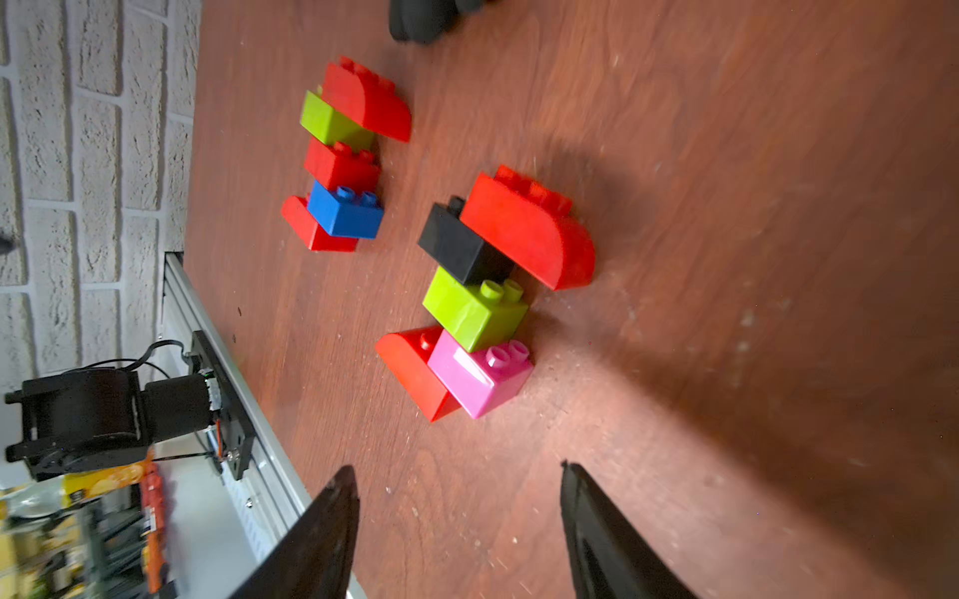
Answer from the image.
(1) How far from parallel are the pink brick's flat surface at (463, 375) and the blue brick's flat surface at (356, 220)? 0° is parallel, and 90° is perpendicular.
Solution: 78 degrees
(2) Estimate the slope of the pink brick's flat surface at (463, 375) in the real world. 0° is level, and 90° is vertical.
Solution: 3 degrees
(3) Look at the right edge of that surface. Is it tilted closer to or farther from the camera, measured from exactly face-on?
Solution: closer
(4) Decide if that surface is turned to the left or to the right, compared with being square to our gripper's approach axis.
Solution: left
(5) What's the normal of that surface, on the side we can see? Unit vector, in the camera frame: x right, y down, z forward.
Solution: x=-0.55, y=0.03, z=-0.83
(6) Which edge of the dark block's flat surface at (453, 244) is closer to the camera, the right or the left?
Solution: right
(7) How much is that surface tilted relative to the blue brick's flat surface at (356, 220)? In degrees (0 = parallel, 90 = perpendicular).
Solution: 84 degrees
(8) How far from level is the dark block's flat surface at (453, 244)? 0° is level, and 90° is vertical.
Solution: 5 degrees
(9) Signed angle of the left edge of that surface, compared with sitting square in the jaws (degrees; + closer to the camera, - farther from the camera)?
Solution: -42
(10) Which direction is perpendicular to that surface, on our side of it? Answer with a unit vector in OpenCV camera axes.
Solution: x=-0.64, y=-0.01, z=-0.77
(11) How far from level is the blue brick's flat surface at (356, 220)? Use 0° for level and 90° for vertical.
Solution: 79 degrees
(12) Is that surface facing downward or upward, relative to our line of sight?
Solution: down
